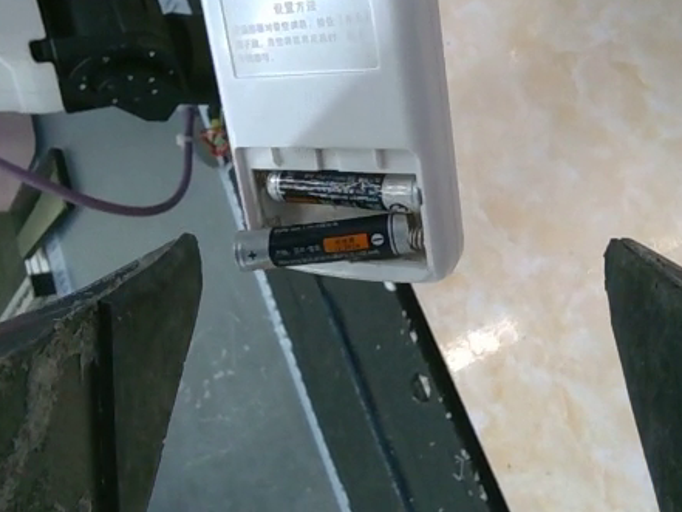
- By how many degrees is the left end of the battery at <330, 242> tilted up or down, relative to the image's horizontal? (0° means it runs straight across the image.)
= 7 deg down
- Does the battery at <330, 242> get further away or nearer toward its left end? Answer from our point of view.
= further away
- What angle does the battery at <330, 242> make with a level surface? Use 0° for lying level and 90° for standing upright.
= 27 deg
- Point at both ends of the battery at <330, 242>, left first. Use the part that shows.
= <235, 253> and <422, 231>
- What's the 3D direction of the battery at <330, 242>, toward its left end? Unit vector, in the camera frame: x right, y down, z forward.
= (-0.92, 0.09, 0.38)
